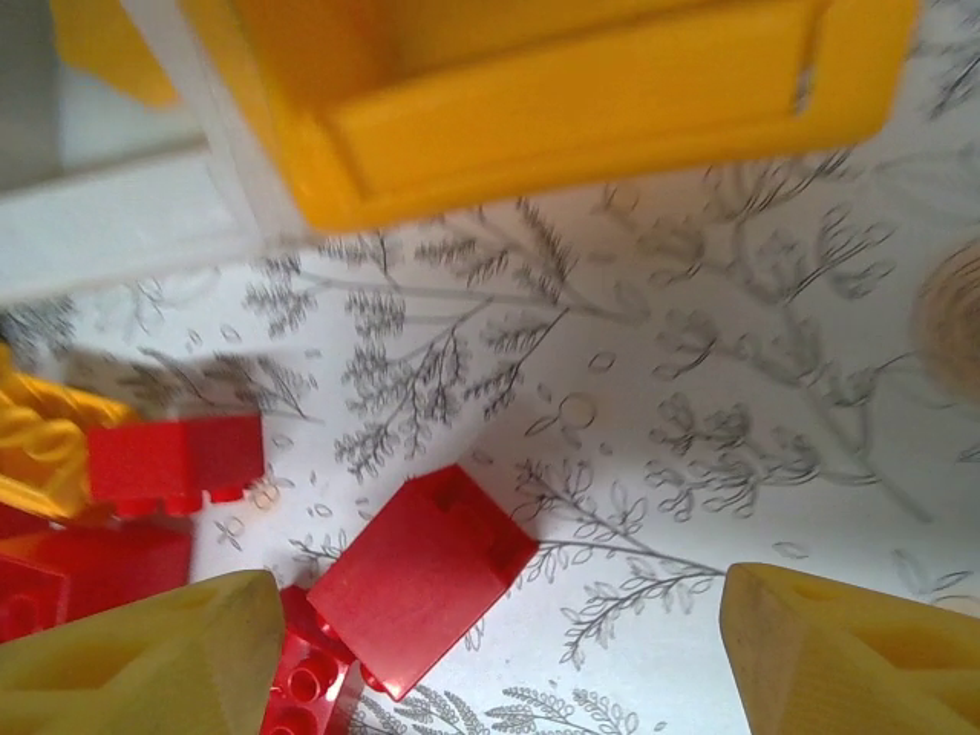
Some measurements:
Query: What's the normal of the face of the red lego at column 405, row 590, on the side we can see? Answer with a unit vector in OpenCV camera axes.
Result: x=-0.26, y=-0.06, z=-0.96
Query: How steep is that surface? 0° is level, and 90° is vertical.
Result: 2 deg
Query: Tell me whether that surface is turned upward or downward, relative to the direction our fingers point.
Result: up
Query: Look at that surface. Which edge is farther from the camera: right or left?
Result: left
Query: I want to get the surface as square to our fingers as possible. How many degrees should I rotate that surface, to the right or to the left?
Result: turn it 17 deg right
